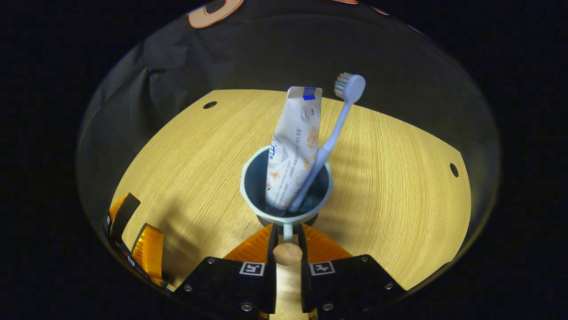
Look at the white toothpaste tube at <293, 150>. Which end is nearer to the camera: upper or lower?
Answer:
upper
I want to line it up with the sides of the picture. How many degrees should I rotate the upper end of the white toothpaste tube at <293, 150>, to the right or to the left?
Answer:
turn it 15 degrees left
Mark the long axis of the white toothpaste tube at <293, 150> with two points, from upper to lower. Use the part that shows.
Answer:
<310, 86> and <275, 215>
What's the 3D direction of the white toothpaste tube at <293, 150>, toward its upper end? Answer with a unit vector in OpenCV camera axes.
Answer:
(0.20, -0.90, -0.40)
